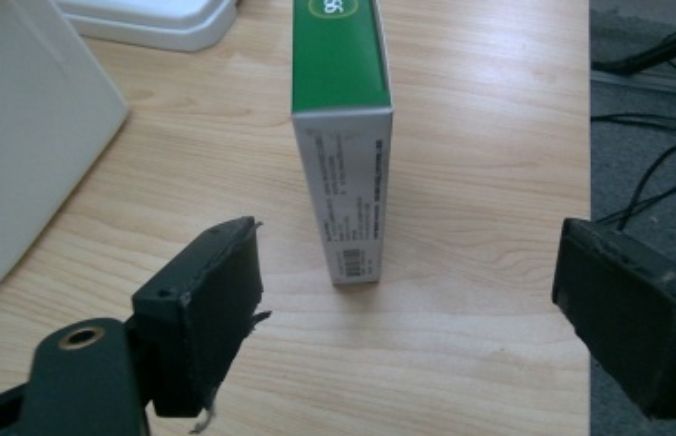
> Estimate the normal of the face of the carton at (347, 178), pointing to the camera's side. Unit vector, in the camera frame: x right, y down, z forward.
[0.04, 0.87, -0.49]
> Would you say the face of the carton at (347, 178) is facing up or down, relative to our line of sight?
Down.
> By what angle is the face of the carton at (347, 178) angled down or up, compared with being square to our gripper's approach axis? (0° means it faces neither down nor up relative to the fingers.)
43 degrees down.
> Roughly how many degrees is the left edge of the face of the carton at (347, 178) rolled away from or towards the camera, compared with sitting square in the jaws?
5 degrees towards the camera.
